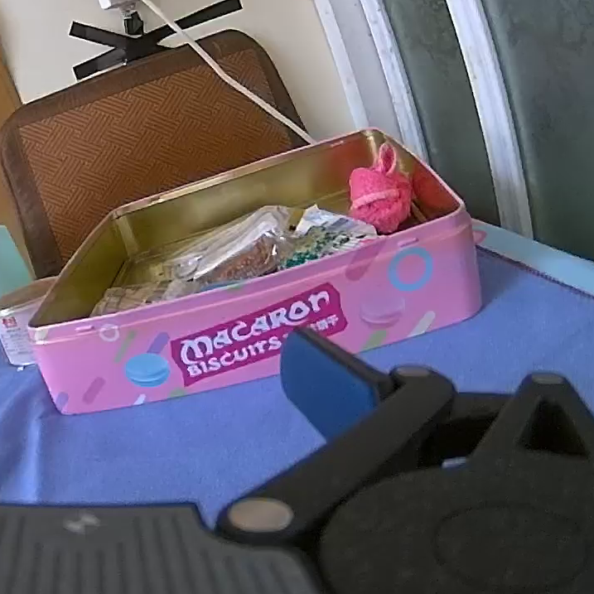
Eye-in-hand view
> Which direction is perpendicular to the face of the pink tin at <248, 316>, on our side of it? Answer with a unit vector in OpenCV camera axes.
(0.08, 0.45, -0.89)
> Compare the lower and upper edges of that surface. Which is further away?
The lower edge
